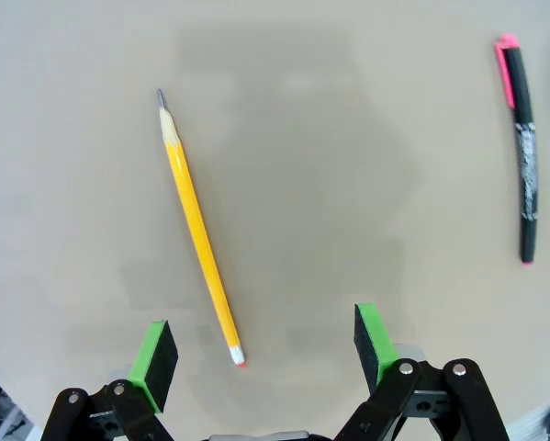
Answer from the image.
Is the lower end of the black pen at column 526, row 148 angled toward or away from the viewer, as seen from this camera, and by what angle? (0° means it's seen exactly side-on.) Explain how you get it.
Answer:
Ends: lower column 528, row 264; upper column 504, row 35
Axis, upper to lower (right, down, forward): x=0.30, y=0.90, z=0.32
Result: away by 16°
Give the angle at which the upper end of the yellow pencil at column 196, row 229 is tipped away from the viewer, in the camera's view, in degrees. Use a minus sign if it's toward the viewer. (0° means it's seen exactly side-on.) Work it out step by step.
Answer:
Ends: upper column 158, row 89; lower column 242, row 366
Axis, lower to upper (right, down, forward): x=-0.20, y=-0.92, z=-0.33
Result: -21
